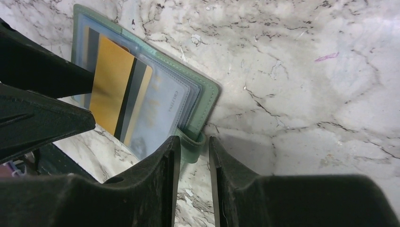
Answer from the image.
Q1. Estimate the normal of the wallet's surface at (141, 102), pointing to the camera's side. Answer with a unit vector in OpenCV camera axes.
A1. [-0.39, 0.26, -0.88]

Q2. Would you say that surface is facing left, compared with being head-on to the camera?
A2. yes

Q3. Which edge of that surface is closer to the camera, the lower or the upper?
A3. upper

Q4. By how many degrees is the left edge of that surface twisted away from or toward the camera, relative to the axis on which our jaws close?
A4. away by 23 degrees

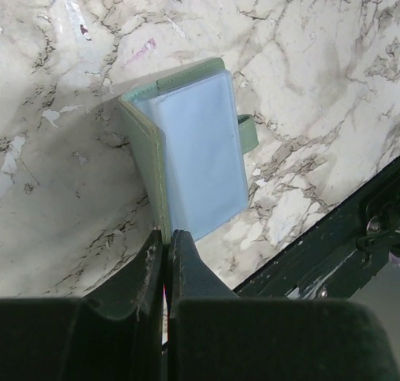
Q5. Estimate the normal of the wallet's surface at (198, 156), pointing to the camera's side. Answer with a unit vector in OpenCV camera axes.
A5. [0.60, 0.24, -0.76]

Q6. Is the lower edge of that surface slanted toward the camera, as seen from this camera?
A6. no

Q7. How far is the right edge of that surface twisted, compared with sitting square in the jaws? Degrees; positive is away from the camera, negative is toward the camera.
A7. 35

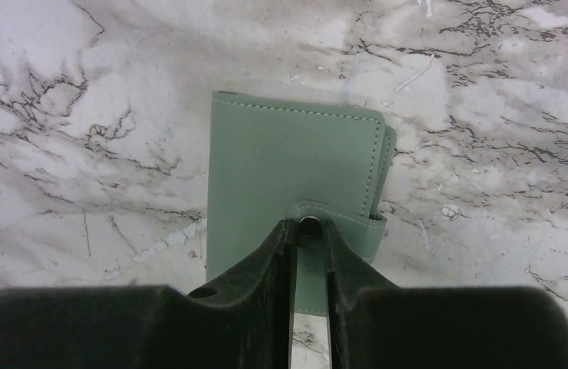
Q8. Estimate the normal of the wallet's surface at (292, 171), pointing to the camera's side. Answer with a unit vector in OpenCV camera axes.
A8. [-0.22, 0.32, -0.92]

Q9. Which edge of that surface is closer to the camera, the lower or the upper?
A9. upper

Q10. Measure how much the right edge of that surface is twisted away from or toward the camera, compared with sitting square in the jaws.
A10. toward by 7 degrees

